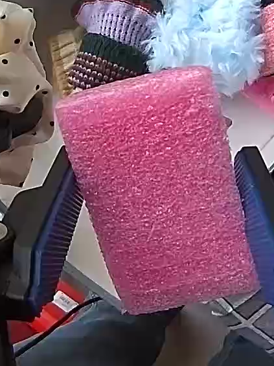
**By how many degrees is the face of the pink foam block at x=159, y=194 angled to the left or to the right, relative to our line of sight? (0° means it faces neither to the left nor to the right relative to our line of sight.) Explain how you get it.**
Normal (right, down, forward): [-0.10, 0.27, -0.96]
Result: Left by 3°

